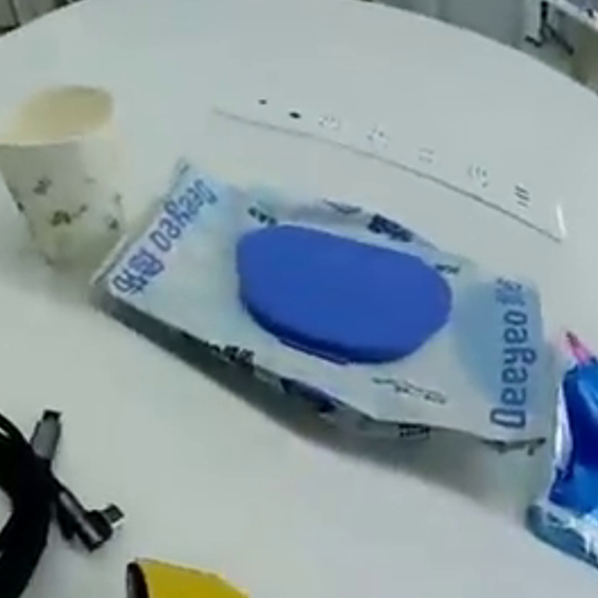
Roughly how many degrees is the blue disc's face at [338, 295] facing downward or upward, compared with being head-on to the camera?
46° up

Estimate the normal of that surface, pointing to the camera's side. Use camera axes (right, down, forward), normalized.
(0.04, -0.71, -0.70)

